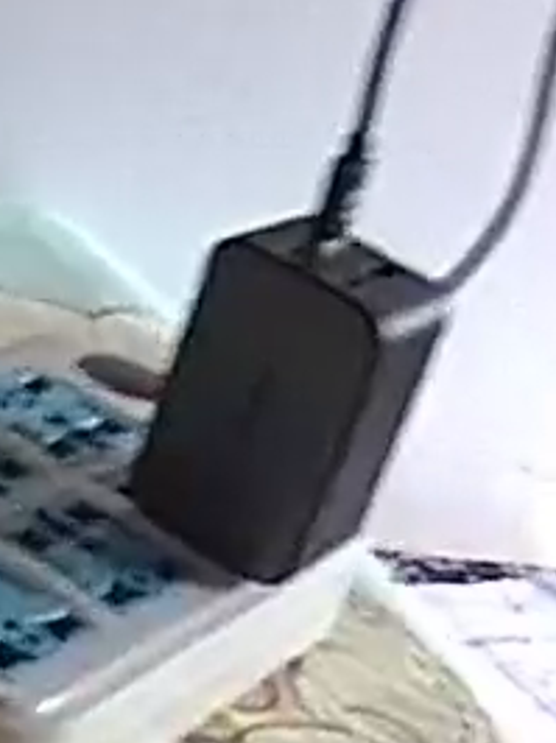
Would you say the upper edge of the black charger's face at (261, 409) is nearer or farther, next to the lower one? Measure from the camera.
Nearer
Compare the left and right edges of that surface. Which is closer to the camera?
The right edge
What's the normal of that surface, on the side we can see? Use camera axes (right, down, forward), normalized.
x=-0.42, y=0.19, z=-0.89
